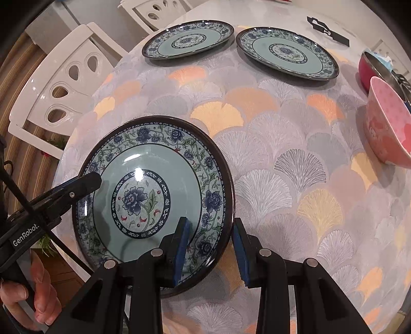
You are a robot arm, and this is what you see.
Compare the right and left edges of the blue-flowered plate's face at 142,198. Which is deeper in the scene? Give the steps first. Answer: Normal (right, down, forward): [-0.13, -0.34, -0.93]
Result: left
